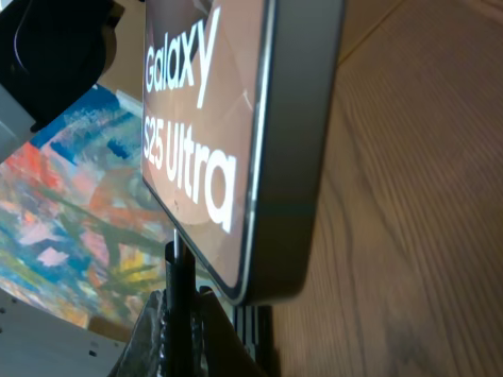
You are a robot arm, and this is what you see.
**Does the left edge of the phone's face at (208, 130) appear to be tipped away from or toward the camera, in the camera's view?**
away from the camera

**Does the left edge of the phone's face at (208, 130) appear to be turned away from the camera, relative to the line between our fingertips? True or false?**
true

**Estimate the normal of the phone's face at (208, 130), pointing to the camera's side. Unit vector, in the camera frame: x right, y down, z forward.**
x=-0.89, y=0.01, z=-0.46

